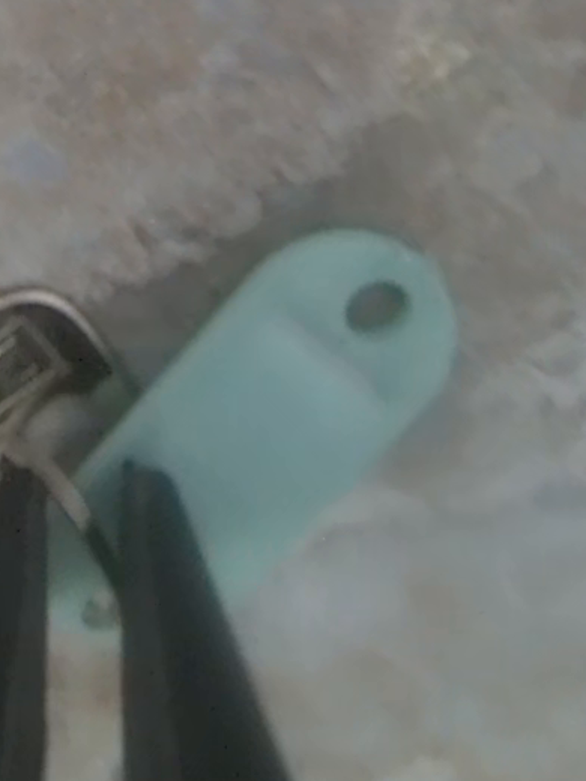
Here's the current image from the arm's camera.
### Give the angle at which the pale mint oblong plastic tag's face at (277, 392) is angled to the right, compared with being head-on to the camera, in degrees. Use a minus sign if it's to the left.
13

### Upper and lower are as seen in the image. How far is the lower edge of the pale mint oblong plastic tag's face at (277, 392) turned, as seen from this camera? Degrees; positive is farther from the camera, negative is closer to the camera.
39

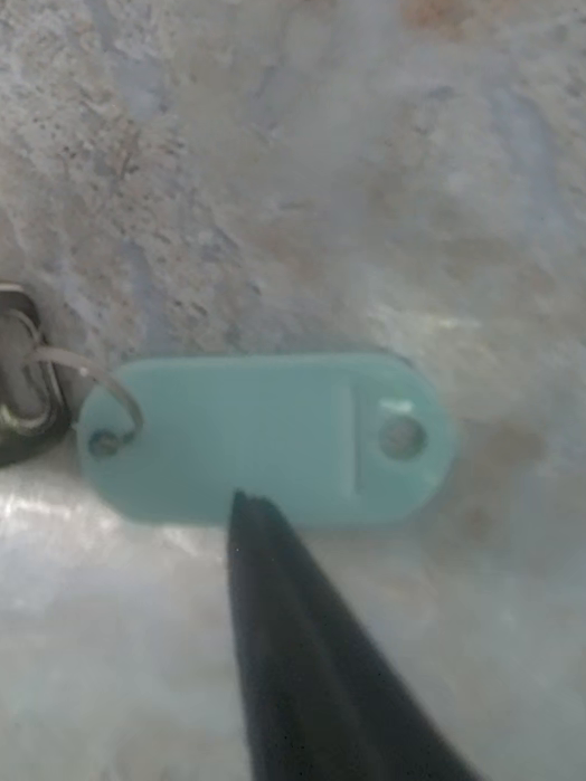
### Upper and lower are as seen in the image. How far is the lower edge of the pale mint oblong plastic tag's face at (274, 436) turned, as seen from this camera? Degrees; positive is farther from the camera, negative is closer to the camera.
29

